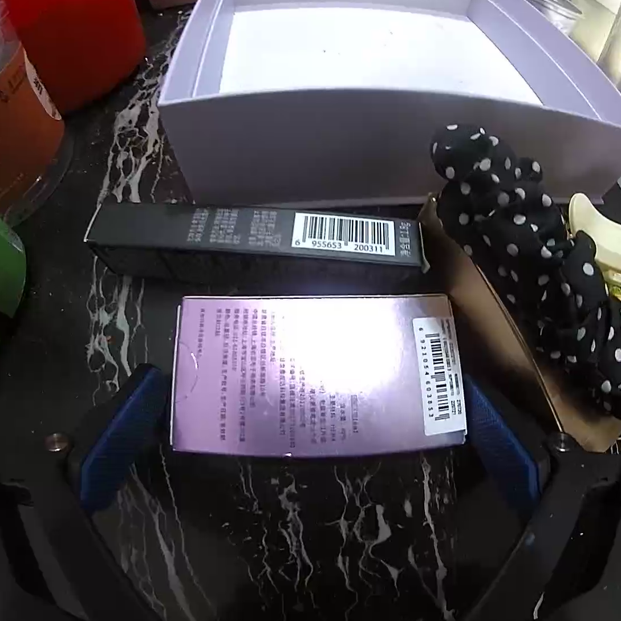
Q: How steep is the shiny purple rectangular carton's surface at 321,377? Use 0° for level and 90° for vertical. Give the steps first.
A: Normal (right, down, forward): [0.01, -0.33, -0.94]
Up: [0.01, -0.30, -0.95]
Result: 2°.
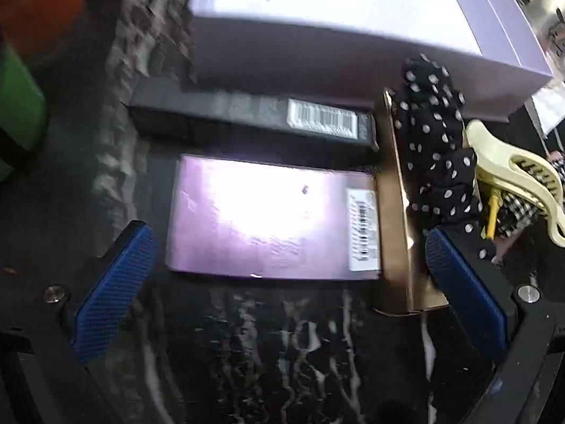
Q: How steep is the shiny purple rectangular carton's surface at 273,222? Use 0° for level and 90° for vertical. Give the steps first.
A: Normal (right, down, forward): [0.13, -0.18, -0.97]
Up: [0.16, -0.20, -0.97]
Result: 2°.
